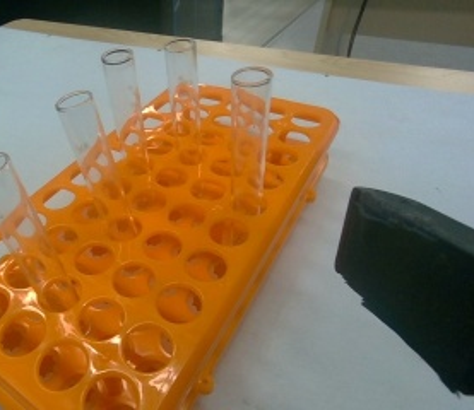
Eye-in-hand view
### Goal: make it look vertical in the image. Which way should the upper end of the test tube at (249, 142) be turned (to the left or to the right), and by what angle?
Turn it 3 degrees left.

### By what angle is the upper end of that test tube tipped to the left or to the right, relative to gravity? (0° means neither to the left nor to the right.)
3 degrees left.

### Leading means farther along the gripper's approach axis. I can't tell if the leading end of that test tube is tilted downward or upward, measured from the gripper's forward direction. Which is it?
Down.

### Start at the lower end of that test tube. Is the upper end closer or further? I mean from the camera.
Closer.

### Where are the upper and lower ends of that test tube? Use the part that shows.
(252, 67) and (245, 213)

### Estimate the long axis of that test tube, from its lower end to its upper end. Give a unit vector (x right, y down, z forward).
(0.02, -0.69, -0.72)

